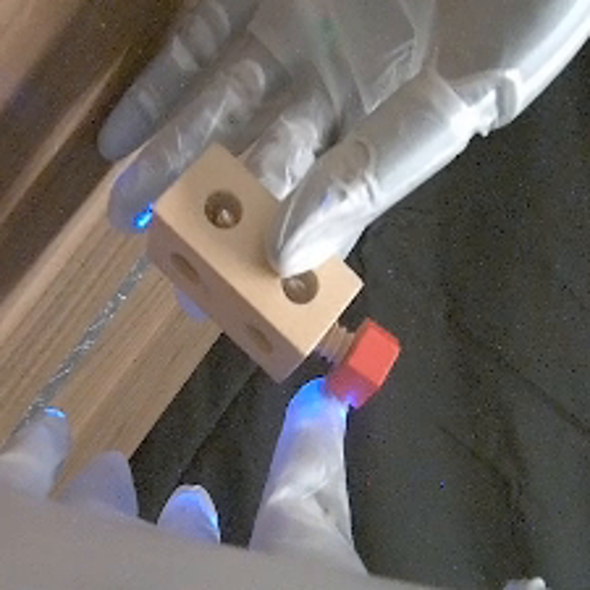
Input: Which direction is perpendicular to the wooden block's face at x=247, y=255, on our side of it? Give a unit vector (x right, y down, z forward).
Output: x=0.26, y=-0.38, z=-0.89
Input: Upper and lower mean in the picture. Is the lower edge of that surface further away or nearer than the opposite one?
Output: Nearer
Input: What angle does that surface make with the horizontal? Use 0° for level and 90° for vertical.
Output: 82°
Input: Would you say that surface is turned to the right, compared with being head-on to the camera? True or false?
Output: True
